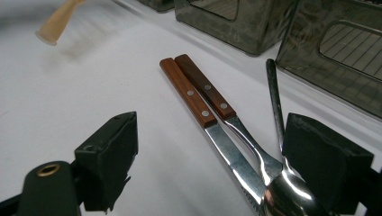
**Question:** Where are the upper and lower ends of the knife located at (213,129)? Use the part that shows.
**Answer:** (164,59) and (270,210)

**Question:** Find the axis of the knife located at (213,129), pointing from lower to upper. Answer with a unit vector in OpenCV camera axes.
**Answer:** x=-0.47, y=-0.70, z=0.54

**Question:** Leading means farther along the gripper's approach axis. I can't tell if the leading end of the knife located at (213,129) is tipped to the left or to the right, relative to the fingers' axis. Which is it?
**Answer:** Left

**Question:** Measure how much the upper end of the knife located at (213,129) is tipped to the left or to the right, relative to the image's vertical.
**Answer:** 35° left

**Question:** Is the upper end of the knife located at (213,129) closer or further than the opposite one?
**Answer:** Further

